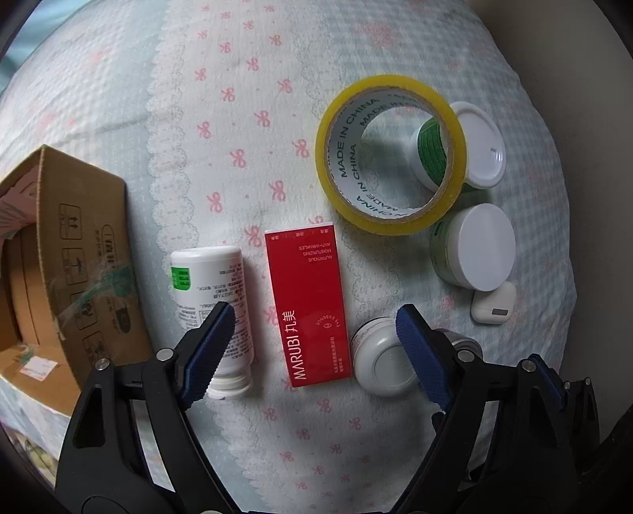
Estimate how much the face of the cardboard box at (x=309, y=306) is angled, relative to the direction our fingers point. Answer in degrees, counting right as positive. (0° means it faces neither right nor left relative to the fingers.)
7
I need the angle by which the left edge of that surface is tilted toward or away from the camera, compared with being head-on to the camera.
Toward by 6°
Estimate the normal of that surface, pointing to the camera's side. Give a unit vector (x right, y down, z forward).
(0.14, 0.04, -0.99)
